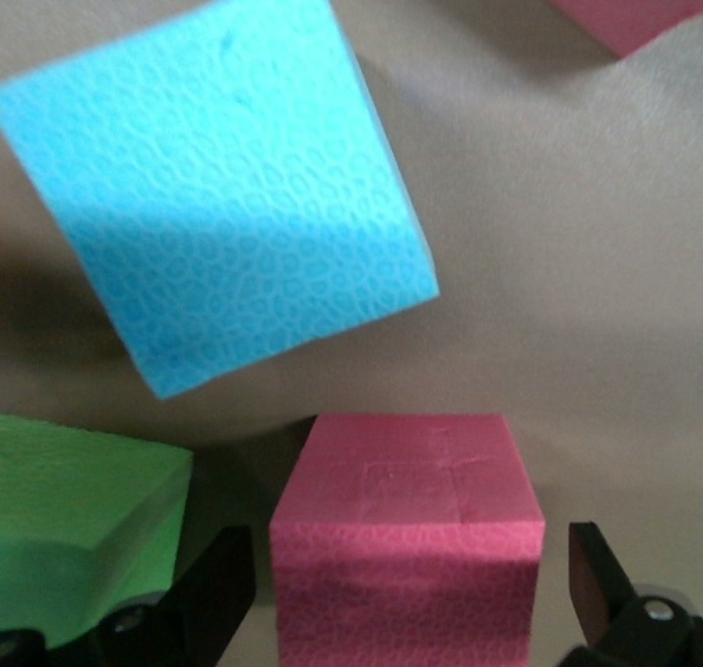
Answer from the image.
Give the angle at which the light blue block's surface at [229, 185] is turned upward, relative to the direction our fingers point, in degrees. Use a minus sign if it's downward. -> -8
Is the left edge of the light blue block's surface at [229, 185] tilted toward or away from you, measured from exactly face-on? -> away
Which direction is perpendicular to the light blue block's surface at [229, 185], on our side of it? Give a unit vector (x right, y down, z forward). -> x=-0.10, y=0.26, z=-0.96
